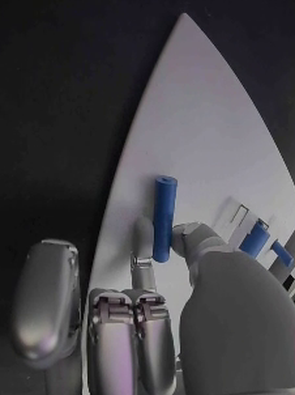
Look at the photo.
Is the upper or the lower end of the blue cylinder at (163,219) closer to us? upper
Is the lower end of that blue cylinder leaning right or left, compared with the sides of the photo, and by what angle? left by 4°
